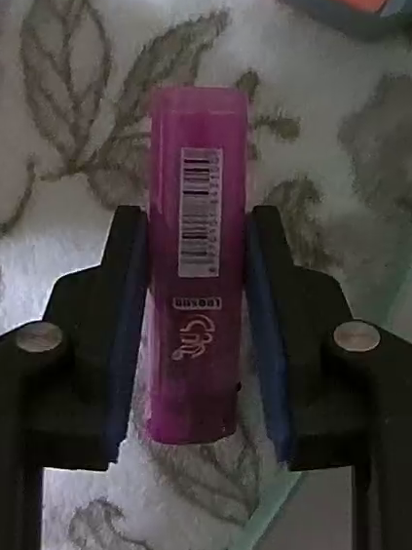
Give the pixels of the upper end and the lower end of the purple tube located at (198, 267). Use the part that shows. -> (207, 87) and (187, 445)
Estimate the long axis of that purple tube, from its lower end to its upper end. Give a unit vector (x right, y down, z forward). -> x=0.05, y=-0.97, z=-0.24
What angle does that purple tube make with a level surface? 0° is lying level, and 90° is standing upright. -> 9 degrees
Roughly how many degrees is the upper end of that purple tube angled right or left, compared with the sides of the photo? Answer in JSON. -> {"direction": "right", "degrees": 3}
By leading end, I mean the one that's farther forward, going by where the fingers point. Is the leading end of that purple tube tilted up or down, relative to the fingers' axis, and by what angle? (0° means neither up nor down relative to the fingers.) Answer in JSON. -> {"direction": "up", "degrees": 69}
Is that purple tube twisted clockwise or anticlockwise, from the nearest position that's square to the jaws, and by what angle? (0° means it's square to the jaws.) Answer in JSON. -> {"direction": "clockwise", "degrees": 3}
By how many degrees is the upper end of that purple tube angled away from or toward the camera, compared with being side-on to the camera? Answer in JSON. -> {"direction": "toward", "degrees": 14}
